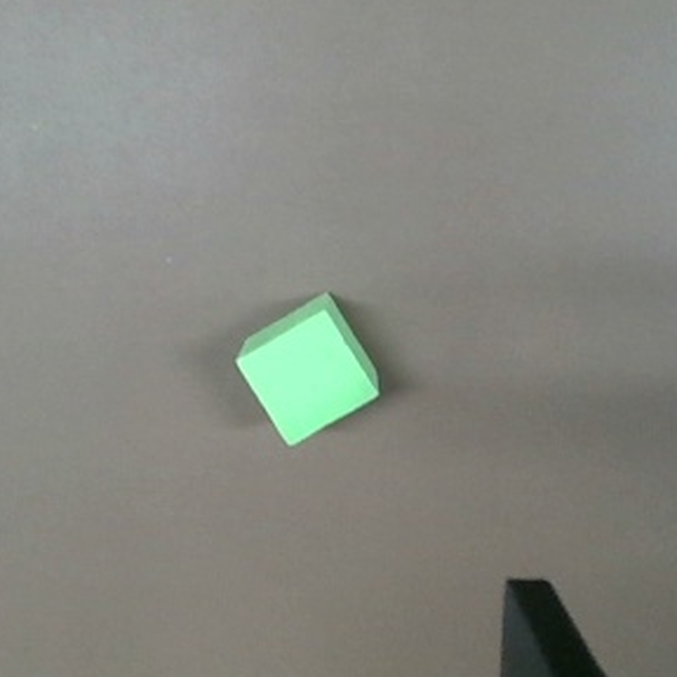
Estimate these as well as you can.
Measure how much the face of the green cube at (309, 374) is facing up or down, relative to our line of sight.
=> 12 deg down
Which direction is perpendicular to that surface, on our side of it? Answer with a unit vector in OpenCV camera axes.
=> x=-0.02, y=0.17, z=-0.98
